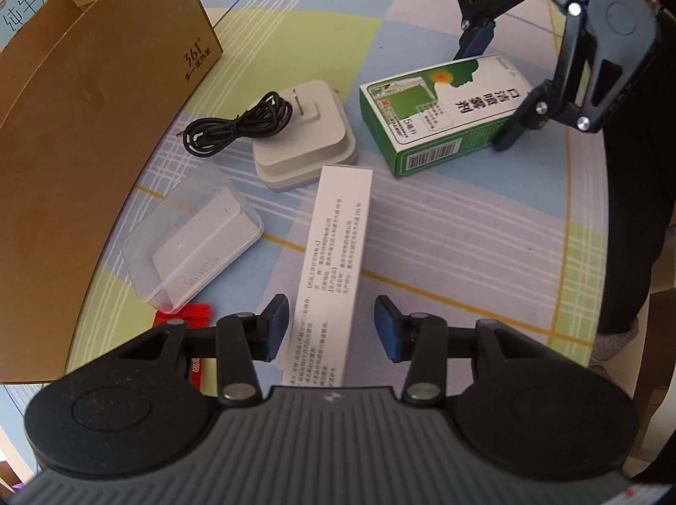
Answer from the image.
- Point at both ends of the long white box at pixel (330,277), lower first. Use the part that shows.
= (311,389) and (348,165)
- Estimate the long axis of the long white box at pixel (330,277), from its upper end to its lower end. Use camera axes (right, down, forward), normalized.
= (-0.16, 0.96, -0.23)
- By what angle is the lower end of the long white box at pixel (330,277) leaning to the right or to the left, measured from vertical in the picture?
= To the left by 10 degrees
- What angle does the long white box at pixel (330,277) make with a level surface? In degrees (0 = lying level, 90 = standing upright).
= 0 degrees
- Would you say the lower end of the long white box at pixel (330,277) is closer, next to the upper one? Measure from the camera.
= Yep
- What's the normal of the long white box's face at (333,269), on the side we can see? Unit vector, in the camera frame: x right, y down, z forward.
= (-0.08, -0.24, -0.97)
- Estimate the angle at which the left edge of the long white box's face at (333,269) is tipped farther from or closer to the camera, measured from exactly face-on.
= Farther from the camera by 6 degrees
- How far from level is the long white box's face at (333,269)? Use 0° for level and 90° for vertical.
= 1 degree
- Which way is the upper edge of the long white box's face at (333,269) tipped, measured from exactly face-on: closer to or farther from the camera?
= Farther from the camera
